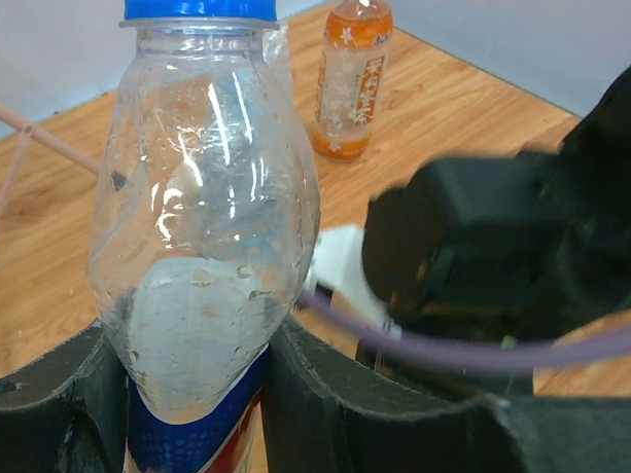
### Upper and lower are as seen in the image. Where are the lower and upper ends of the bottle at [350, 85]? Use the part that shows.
[340, 160] and [361, 0]

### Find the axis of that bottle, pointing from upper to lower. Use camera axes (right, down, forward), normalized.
[-0.06, 0.65, 0.76]

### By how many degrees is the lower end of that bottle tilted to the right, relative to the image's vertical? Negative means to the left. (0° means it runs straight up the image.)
-8

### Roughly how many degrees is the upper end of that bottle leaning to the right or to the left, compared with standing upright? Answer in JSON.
{"direction": "left", "degrees": 5}

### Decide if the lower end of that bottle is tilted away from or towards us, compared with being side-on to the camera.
away

